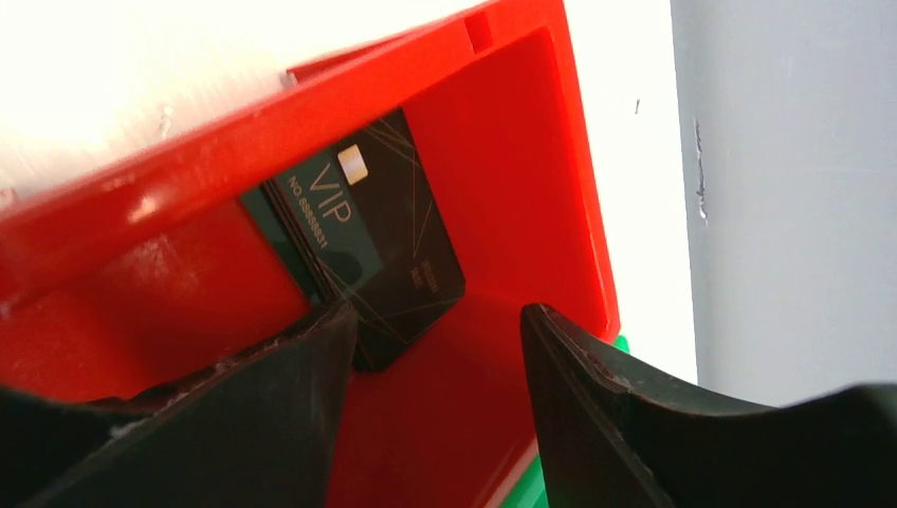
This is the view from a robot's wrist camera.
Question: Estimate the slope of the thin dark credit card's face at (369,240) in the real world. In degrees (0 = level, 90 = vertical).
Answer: 4 deg.

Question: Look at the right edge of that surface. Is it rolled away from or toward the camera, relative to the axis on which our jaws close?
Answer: Away from the camera.

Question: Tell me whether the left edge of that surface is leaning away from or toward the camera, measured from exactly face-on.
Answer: Toward the camera.

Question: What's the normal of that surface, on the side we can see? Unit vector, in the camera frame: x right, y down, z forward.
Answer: x=0.65, y=0.14, z=-0.74

